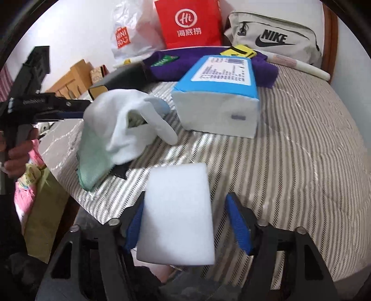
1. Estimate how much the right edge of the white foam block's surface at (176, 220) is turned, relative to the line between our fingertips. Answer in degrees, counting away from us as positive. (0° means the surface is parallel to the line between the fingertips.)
-8
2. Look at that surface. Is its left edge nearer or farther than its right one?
farther
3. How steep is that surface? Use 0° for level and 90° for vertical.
4 deg
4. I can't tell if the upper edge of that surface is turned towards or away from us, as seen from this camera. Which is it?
away
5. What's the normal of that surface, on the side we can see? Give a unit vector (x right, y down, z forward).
x=-0.15, y=-0.67, z=-0.73
